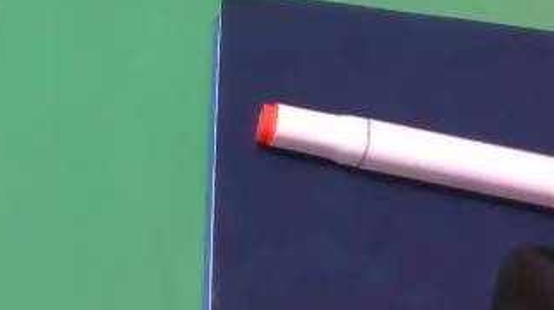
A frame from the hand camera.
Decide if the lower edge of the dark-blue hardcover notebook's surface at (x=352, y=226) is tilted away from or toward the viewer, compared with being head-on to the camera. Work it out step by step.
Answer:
Normal (right, down, forward): [0.24, -0.42, -0.88]
Result: Toward.
